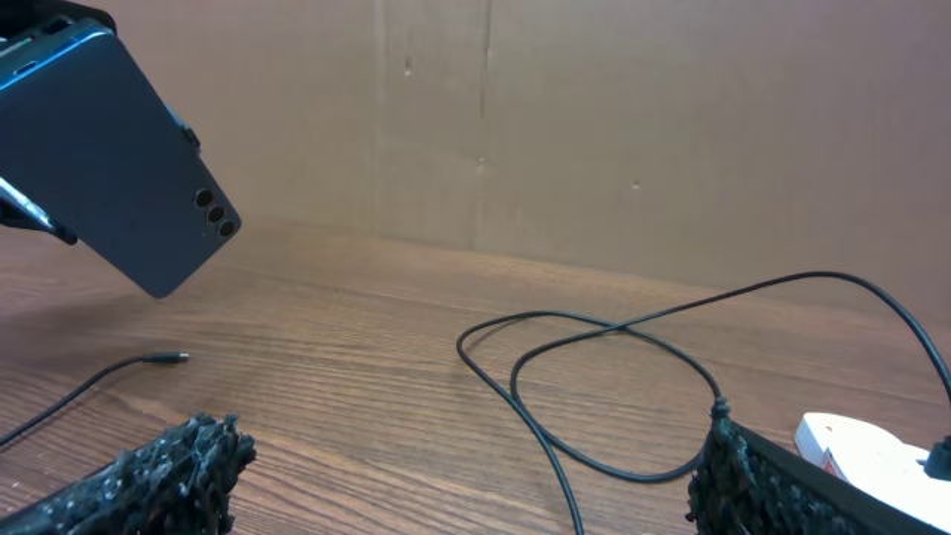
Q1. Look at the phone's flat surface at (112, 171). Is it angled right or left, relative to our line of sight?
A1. Right.

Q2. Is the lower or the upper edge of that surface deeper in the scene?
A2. Lower.

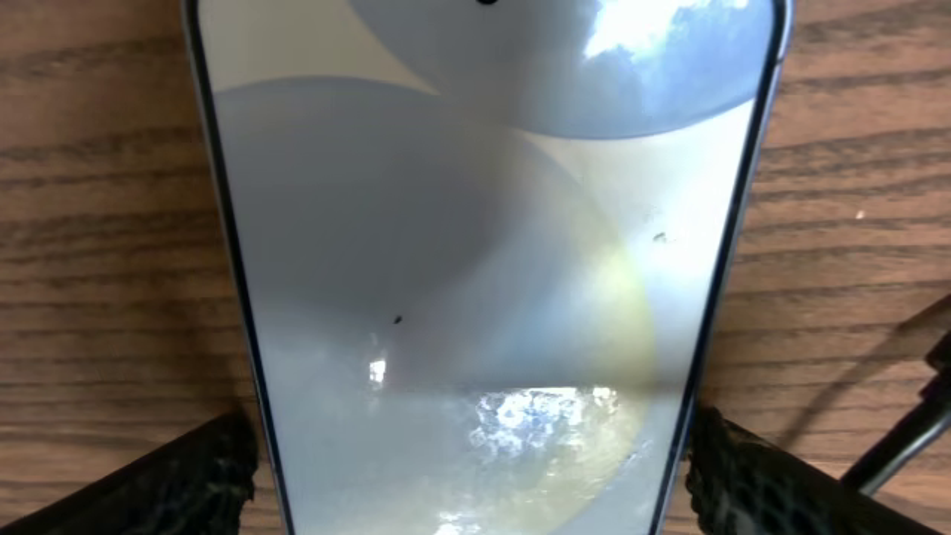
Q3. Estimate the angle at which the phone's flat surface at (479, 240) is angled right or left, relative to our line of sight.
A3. Right by 1 degree.

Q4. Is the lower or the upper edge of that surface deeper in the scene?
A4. Lower.

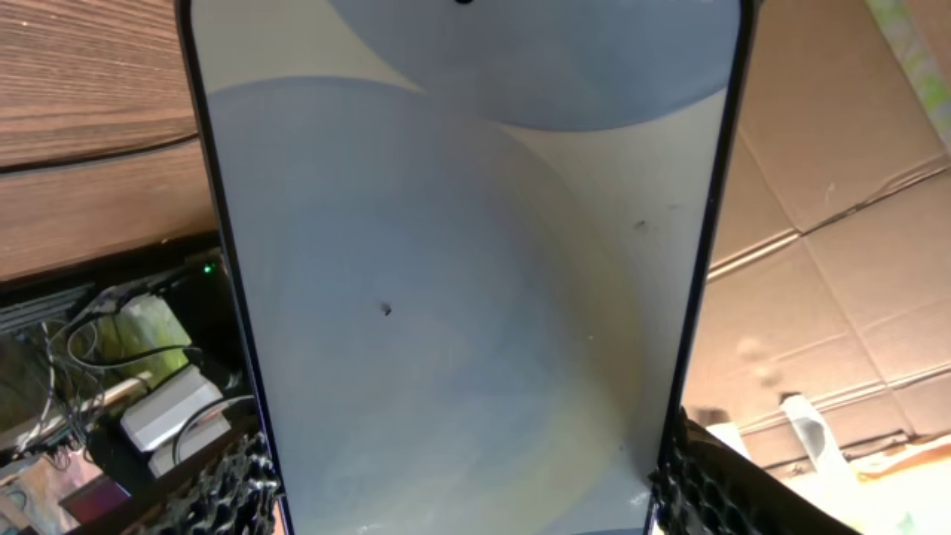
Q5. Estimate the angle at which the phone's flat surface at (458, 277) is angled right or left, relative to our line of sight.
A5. 0 degrees.

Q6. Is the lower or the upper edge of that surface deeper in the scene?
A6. Lower.

